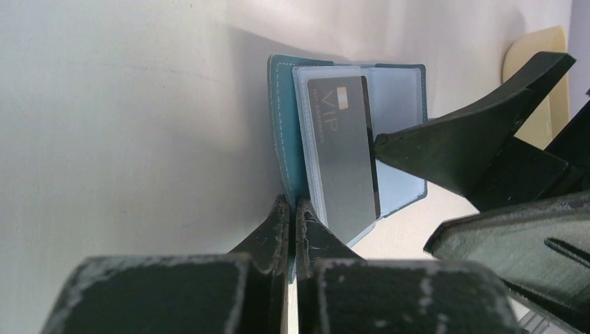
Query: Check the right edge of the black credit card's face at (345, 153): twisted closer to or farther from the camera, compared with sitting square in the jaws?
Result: farther from the camera
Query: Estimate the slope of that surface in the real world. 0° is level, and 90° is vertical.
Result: 8°
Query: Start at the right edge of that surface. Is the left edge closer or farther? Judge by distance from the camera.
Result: closer
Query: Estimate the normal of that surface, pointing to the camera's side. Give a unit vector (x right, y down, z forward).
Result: [0.74, 0.04, -0.68]
